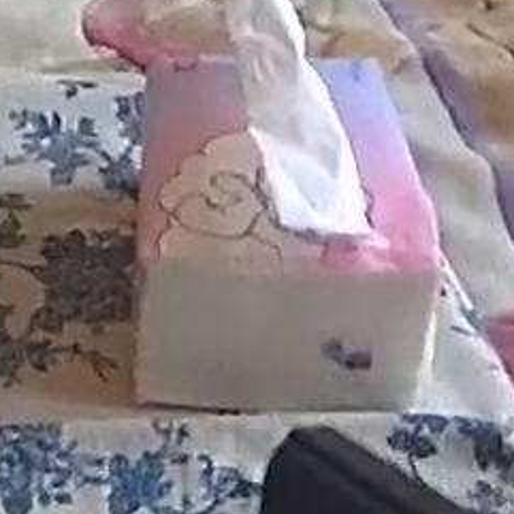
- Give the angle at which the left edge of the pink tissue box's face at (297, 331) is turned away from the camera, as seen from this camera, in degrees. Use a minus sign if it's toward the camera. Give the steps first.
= Normal (right, down, forward): (0.08, 0.40, -0.91)
Result: -7
